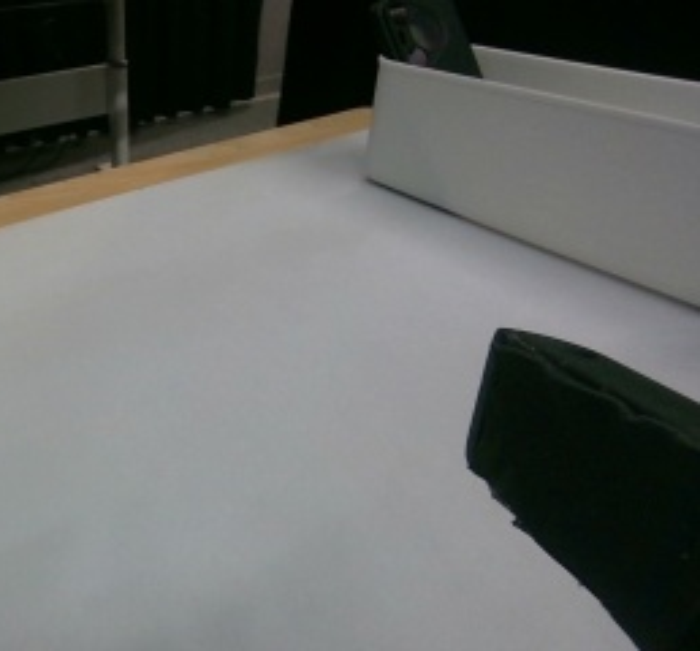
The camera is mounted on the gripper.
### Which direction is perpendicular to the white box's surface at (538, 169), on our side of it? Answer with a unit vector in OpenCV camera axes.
x=-0.64, y=0.38, z=-0.67

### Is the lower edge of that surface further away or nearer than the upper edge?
further away

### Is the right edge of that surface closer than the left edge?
yes

